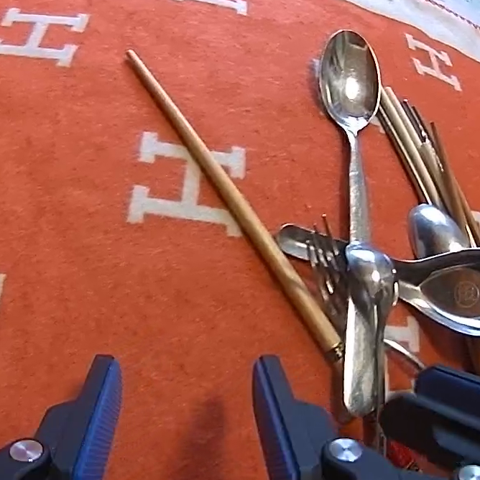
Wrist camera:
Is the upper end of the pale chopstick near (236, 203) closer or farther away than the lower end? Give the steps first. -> Ends: upper (126, 51); lower (339, 358)
Axis, lower to upper (right, down, forward): (-0.55, -0.82, 0.18)
Result: Farther away
